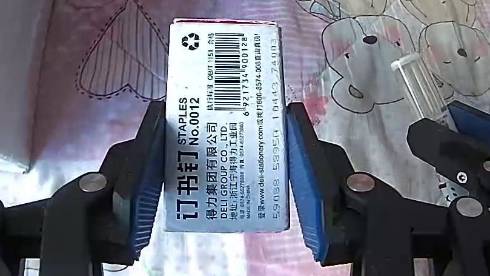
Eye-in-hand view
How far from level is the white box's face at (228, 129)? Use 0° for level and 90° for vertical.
9 deg.

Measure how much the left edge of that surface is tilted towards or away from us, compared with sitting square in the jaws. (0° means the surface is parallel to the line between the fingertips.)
2 deg towards us.

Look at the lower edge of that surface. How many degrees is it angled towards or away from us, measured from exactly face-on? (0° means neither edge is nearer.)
7 deg towards us.

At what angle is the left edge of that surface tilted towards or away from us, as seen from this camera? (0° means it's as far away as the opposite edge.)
4 deg towards us.

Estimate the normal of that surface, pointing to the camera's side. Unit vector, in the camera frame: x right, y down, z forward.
(0.11, -0.10, -0.99)

